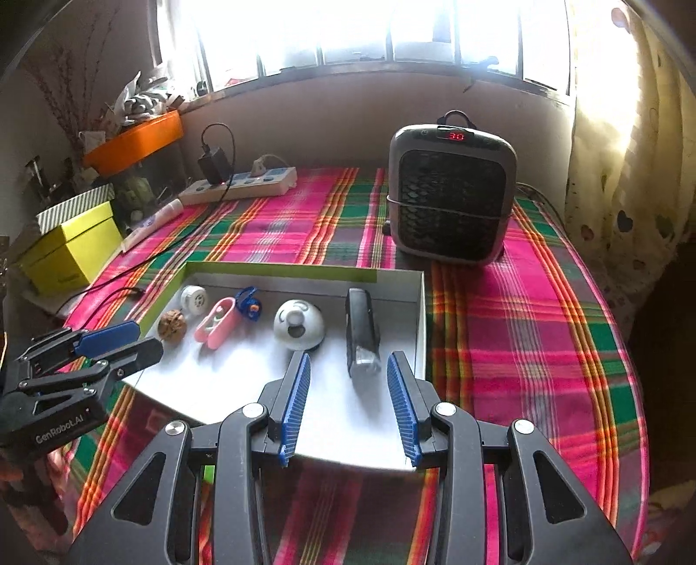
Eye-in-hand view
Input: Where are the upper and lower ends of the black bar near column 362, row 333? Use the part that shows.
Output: column 358, row 287 and column 365, row 378
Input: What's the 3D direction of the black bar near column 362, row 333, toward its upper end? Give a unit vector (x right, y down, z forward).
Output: x=-0.04, y=-0.70, z=0.71
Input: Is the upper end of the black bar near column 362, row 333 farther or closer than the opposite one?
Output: farther
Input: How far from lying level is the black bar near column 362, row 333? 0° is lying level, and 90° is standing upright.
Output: 2 deg
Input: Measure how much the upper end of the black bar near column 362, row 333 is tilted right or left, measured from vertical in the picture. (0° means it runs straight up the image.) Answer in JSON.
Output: {"direction": "left", "degrees": 5}
